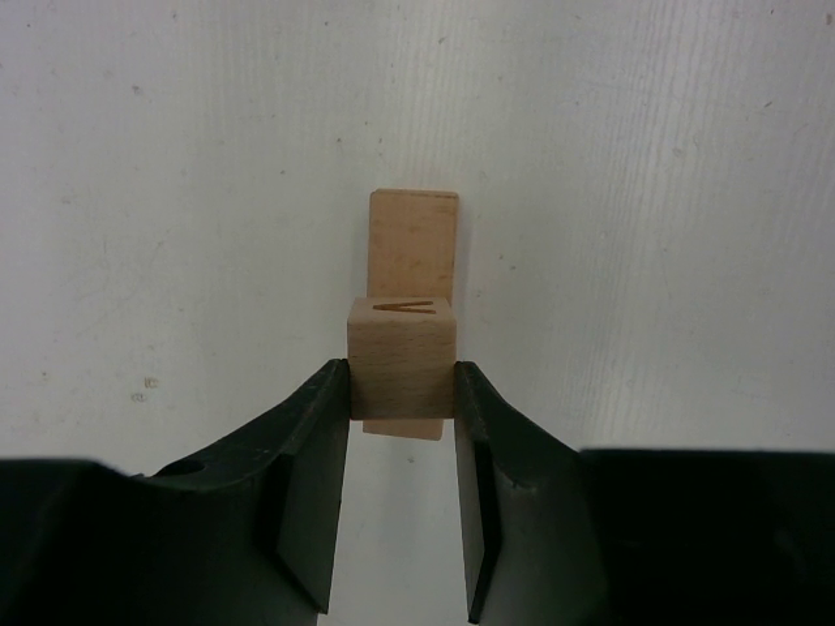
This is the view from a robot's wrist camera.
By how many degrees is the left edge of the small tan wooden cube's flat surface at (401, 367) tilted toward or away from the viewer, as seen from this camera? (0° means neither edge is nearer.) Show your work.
Normal (right, down, forward): (-0.03, 0.17, -0.98)
Result: away from the viewer by 4 deg
